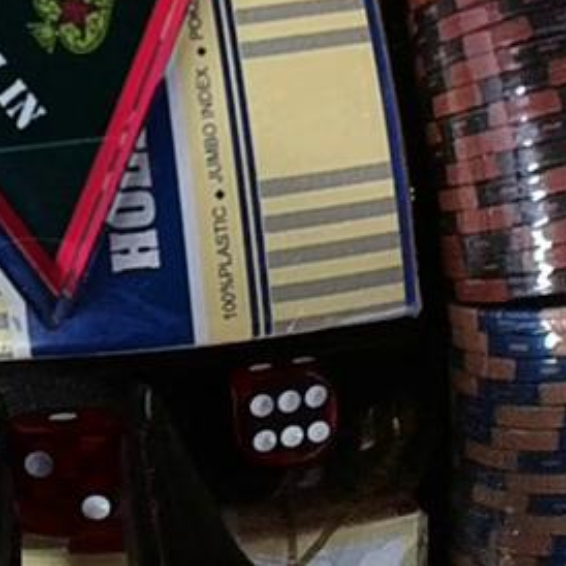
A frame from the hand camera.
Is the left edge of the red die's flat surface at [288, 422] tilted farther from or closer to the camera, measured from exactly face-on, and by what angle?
8 deg closer to the camera
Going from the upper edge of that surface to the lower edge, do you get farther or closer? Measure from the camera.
Farther
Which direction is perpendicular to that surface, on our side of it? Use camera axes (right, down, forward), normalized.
[0.12, 0.09, -0.99]
